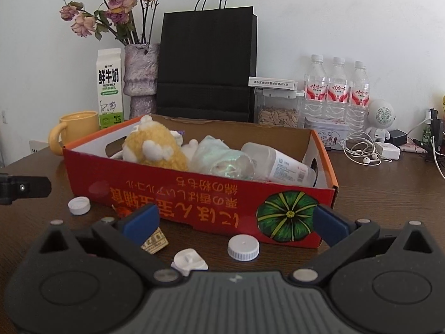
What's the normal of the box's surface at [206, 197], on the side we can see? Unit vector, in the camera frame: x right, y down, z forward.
x=-0.26, y=0.42, z=-0.87

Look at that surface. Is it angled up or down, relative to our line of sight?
down

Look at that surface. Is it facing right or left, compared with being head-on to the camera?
left

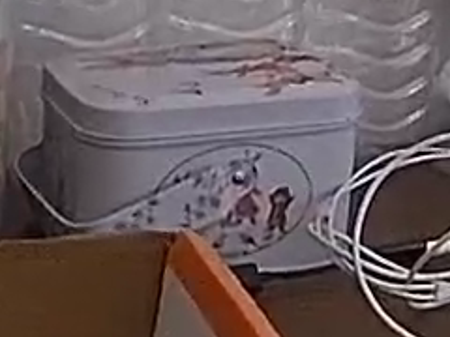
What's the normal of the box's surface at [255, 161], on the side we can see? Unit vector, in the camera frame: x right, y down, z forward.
x=0.39, y=0.21, z=-0.89

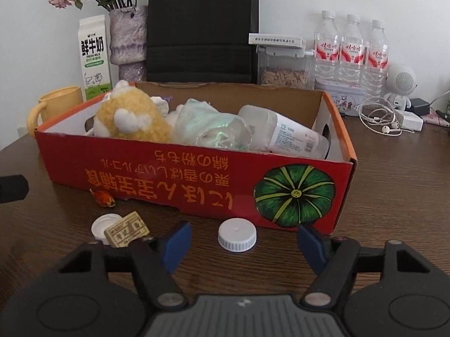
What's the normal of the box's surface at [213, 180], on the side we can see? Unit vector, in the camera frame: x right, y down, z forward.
x=-0.26, y=0.54, z=-0.80

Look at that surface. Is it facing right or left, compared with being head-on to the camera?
left

